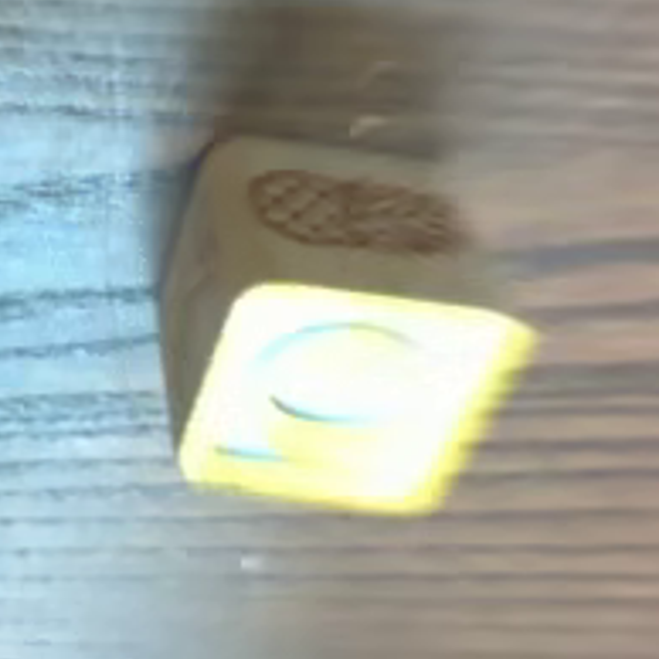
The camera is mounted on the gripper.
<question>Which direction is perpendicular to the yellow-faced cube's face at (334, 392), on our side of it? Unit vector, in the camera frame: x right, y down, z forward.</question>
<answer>(0.21, 0.58, -0.79)</answer>
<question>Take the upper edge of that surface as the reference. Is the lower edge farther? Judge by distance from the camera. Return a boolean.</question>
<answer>true</answer>
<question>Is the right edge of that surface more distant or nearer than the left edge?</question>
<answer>more distant</answer>
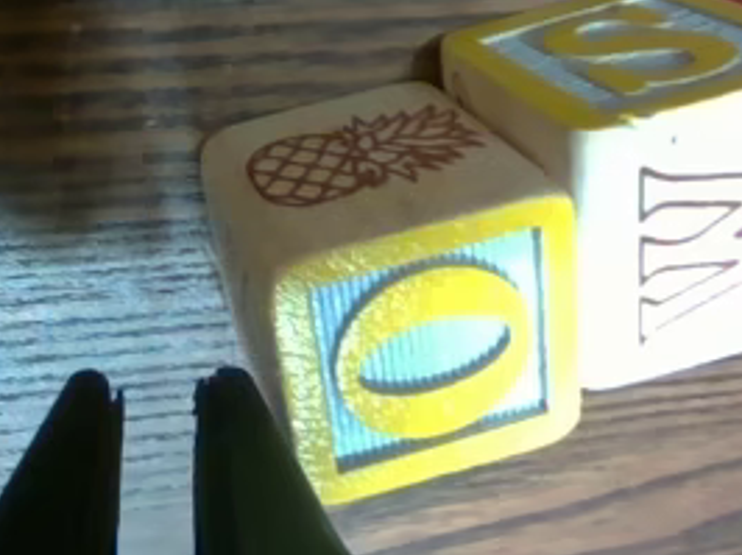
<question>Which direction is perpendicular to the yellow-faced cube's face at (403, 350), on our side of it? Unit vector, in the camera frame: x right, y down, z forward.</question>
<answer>(0.33, 0.42, -0.85)</answer>
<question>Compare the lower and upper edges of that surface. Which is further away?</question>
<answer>lower</answer>
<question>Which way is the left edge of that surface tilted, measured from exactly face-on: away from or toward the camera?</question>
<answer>toward</answer>
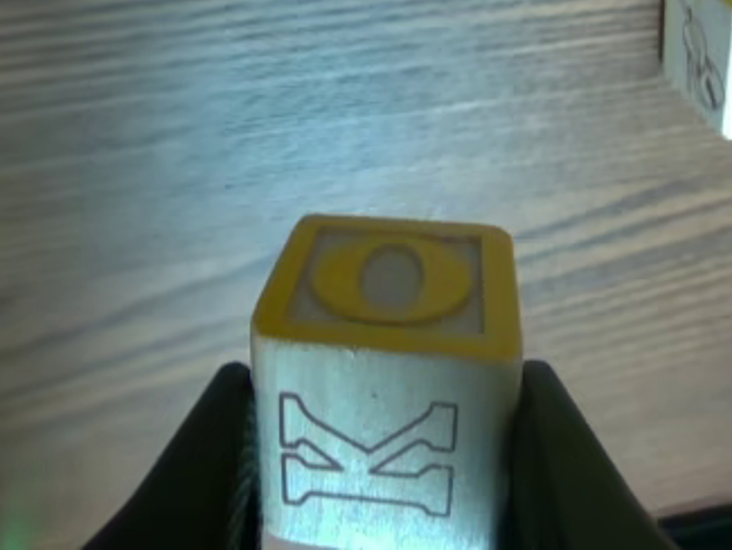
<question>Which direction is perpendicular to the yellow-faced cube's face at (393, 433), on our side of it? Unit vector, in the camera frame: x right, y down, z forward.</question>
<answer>(-0.09, 0.44, -0.89)</answer>
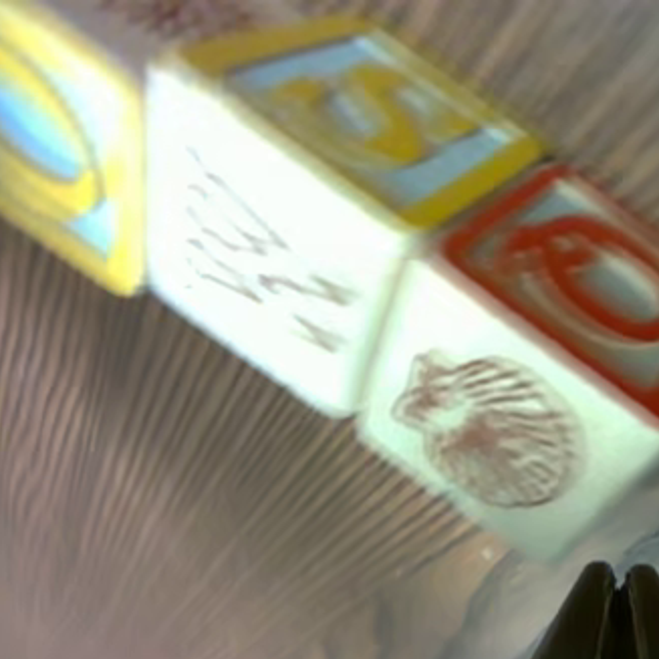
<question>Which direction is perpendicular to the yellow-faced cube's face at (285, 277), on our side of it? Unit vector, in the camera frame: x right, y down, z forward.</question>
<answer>(-0.59, 0.51, -0.63)</answer>
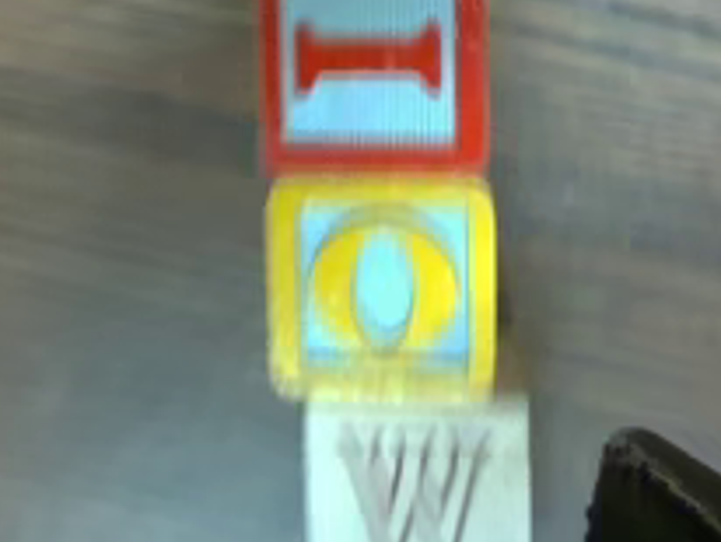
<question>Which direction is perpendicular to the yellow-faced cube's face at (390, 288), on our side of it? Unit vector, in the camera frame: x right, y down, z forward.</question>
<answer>(-0.03, 0.29, -0.96)</answer>
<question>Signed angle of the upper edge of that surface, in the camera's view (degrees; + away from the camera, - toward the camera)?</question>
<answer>-18</answer>
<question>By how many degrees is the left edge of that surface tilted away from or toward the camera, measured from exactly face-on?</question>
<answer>away by 1°</answer>
